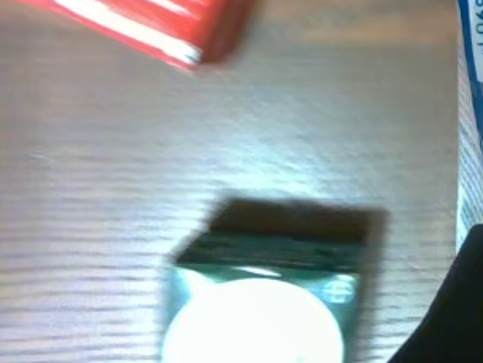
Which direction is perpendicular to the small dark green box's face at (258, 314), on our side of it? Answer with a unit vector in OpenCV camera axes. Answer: x=-0.29, y=0.36, z=-0.89
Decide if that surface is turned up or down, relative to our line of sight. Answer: Down
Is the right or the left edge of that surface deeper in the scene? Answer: Left
